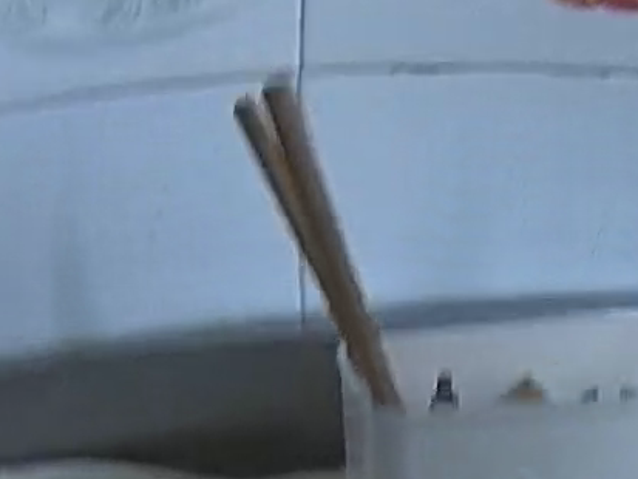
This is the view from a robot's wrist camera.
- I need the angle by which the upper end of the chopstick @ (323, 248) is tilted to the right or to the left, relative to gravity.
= 21 degrees to the left.
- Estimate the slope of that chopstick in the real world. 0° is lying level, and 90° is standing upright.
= 66 degrees.
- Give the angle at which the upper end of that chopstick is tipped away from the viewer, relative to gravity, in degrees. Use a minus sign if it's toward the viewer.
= 13
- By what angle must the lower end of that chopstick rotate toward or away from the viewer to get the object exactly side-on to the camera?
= Turn it 2 degrees toward the viewer.
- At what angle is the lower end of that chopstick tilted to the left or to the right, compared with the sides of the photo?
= 23 degrees to the right.
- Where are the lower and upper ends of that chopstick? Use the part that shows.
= (392, 410) and (257, 86)
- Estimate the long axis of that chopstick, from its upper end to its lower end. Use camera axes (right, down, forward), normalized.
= x=0.40, y=0.92, z=0.03
